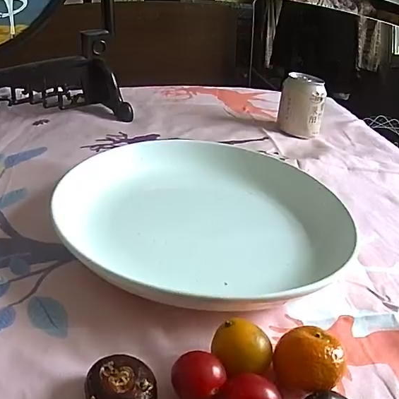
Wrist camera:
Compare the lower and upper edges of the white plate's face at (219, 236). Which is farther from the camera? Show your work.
Normal (right, down, forward): (0.10, -0.87, -0.49)
Result: The upper edge.
